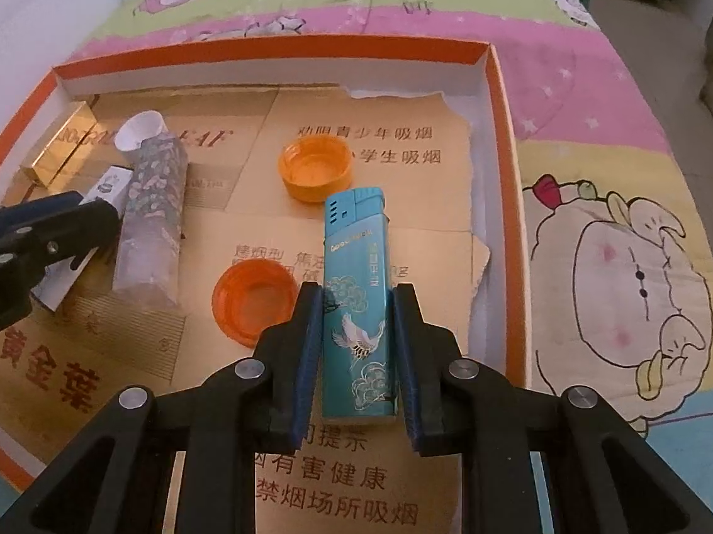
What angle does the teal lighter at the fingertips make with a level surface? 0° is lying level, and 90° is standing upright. 0 degrees
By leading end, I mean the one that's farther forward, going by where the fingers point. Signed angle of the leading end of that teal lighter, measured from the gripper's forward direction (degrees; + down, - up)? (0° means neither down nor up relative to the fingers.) -39
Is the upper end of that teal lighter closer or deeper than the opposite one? Deeper
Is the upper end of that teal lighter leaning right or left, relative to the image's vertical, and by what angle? 0 degrees
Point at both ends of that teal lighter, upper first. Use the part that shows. 356,187 and 357,420
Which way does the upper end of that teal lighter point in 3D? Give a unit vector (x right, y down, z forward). (-0.01, -0.90, 0.43)
